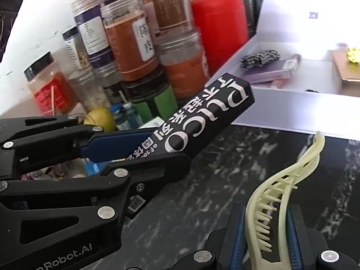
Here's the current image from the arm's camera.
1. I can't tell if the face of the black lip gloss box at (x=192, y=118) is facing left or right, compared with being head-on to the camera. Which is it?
left
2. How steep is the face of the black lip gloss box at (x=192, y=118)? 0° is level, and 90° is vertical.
12°
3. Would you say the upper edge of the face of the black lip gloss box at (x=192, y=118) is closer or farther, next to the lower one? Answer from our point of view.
farther
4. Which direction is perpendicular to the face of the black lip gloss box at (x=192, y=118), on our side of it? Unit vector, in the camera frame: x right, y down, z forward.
[-0.42, -0.60, -0.69]
